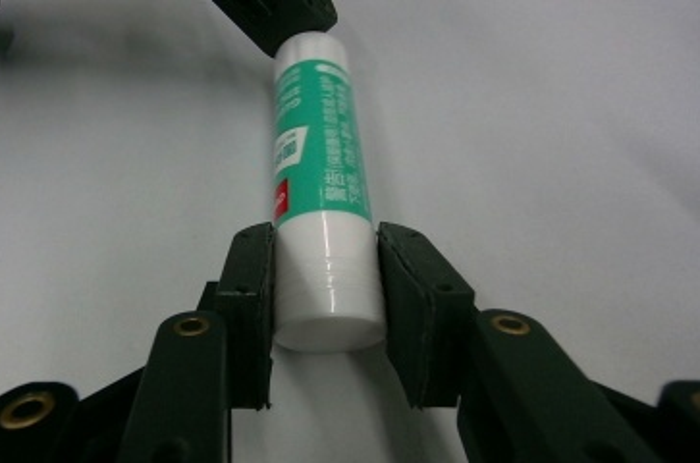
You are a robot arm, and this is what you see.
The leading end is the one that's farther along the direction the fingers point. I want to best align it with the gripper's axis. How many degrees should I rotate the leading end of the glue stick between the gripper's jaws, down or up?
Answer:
Turn it down by 43 degrees.
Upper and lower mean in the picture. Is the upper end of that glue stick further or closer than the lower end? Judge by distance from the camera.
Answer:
Further.
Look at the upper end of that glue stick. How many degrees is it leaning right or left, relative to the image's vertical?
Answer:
Left by 5 degrees.
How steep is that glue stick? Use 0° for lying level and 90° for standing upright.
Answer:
3 degrees.
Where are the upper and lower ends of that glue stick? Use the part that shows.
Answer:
column 307, row 33 and column 333, row 350
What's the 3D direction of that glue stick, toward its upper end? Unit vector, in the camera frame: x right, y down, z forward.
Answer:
x=-0.10, y=-0.87, z=0.48
